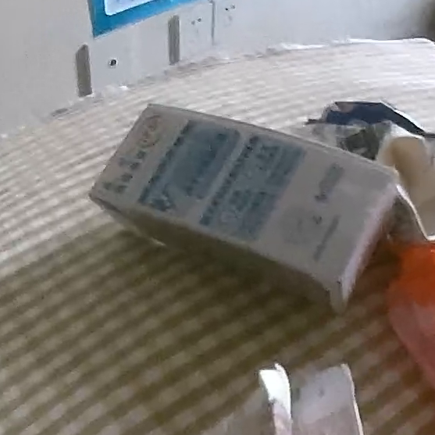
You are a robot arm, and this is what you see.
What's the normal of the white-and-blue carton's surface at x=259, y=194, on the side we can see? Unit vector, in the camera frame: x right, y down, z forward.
[-0.27, -0.41, -0.87]
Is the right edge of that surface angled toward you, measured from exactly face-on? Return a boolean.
True
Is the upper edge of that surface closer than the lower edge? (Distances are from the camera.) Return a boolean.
False
